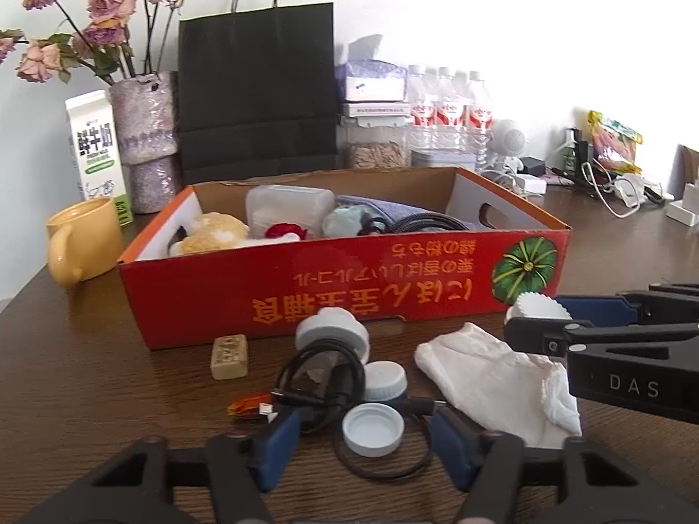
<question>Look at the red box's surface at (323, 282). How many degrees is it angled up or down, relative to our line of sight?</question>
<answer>30 degrees down</answer>
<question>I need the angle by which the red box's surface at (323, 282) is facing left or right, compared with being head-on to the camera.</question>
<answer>7 degrees right</answer>
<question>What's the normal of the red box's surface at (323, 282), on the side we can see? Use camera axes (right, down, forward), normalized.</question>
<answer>[0.15, 0.45, -0.88]</answer>
